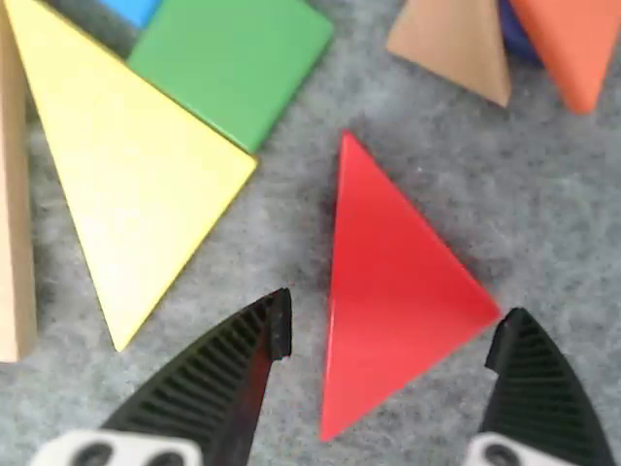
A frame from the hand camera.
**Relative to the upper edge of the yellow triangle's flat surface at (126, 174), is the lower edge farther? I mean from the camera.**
yep

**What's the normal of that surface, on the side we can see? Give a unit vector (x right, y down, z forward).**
[0.03, 0.30, -0.95]

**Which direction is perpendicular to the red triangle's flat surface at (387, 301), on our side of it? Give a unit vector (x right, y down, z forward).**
[-0.04, 0.28, -0.96]

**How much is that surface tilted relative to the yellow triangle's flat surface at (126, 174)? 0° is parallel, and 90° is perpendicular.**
4°

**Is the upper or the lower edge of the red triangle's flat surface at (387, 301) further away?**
the lower edge

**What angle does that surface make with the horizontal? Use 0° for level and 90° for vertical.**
2°

